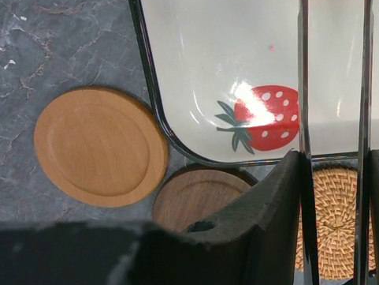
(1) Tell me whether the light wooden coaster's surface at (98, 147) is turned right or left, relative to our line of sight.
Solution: Left
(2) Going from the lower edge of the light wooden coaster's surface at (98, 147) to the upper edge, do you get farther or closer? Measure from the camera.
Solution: Closer
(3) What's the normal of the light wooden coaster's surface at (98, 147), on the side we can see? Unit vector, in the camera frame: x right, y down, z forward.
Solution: x=-0.35, y=0.33, z=-0.88
